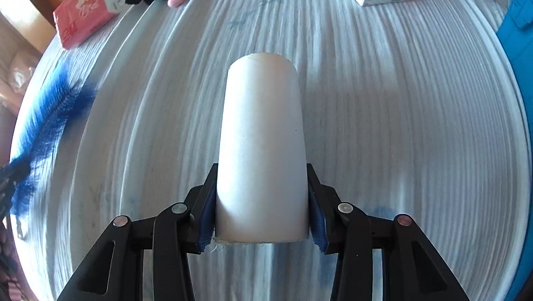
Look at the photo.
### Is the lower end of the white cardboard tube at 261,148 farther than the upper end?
No.

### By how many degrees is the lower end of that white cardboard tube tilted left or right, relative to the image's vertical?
0°.

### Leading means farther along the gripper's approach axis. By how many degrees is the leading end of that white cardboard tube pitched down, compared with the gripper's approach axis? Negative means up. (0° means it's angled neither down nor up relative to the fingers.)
-45

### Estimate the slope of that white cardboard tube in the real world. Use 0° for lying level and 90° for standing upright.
8°.

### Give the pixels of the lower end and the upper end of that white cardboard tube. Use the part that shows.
261,243 and 262,53

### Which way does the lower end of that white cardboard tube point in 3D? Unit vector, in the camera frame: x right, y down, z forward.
[0.01, 0.94, -0.34]

